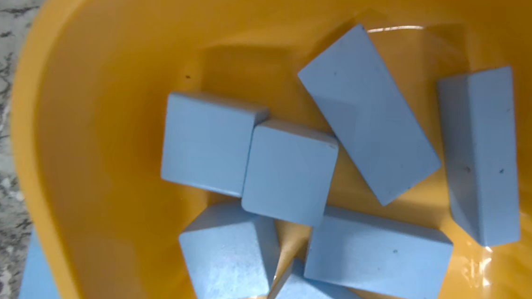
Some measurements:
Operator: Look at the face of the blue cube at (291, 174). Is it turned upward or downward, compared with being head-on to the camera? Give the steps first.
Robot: Normal (right, down, forward): x=-0.17, y=0.14, z=-0.98
Result: Down
